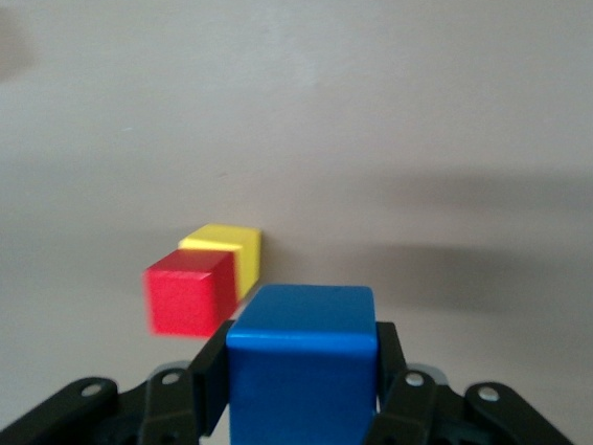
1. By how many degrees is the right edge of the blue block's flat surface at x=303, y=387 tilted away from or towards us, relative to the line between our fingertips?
Towards by 4°.
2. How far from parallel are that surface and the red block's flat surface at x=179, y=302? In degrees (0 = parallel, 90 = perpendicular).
8°.
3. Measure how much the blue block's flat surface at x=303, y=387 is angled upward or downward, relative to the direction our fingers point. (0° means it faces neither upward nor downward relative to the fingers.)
0°.
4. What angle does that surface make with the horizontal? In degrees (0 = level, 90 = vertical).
6°.
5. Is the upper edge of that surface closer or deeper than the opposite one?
Closer.
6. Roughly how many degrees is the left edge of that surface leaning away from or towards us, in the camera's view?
Away by 9°.
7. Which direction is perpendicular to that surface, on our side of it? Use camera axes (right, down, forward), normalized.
(-0.16, 0.19, -0.97)
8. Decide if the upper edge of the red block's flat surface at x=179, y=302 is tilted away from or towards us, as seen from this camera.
Towards.
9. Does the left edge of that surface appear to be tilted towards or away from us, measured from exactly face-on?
Away.
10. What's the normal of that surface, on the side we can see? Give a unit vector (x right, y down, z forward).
(-0.17, 0.31, -0.93)
